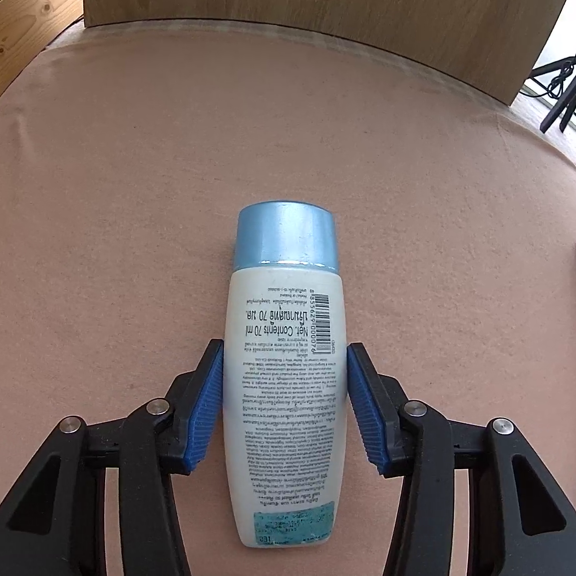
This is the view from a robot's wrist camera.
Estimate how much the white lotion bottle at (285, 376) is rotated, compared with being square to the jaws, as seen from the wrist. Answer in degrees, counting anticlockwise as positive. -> 1
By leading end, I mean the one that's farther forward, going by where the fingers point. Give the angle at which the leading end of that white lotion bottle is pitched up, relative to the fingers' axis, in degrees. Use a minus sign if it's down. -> 56
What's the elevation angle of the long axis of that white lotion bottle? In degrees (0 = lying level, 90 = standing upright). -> 3 deg
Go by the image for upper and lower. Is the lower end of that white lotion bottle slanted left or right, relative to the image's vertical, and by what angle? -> 1 deg right
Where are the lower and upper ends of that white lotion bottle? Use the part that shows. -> (288, 547) and (283, 201)
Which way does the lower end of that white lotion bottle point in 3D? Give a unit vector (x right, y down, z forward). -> (0.02, 0.97, -0.25)
